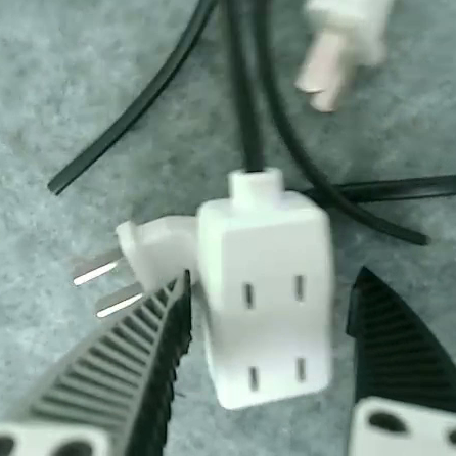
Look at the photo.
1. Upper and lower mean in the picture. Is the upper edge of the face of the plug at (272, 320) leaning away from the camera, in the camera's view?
nope
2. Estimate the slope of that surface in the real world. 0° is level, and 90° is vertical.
11 degrees
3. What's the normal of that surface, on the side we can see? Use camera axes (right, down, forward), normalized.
x=0.06, y=0.31, z=-0.95
